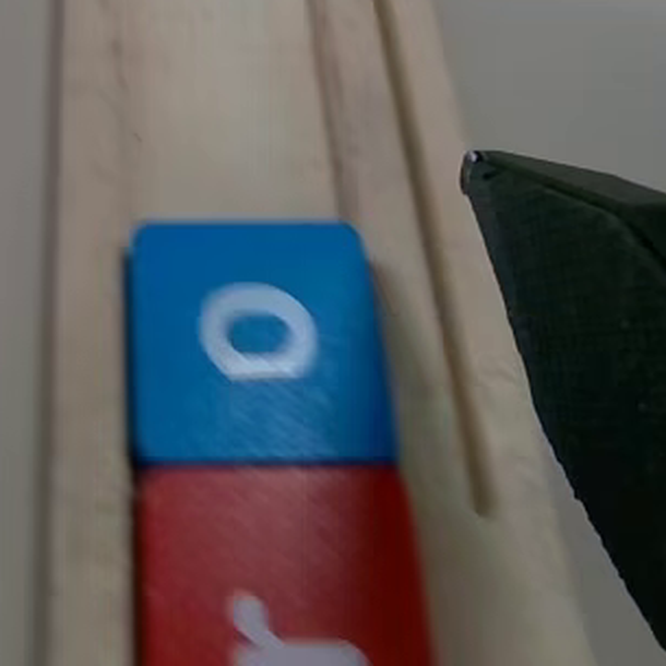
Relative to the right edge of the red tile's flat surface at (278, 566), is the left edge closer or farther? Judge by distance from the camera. Closer
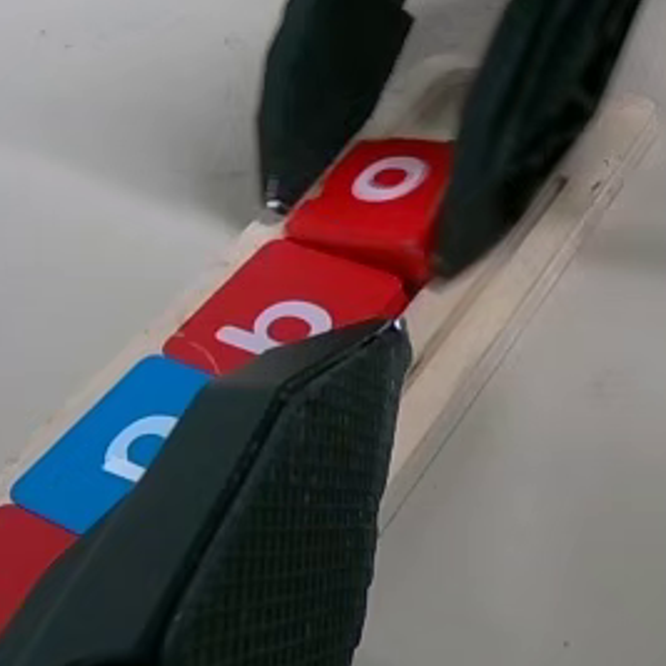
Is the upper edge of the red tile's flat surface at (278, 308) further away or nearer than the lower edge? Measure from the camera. Further away
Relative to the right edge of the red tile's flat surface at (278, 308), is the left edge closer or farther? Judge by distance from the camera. Farther
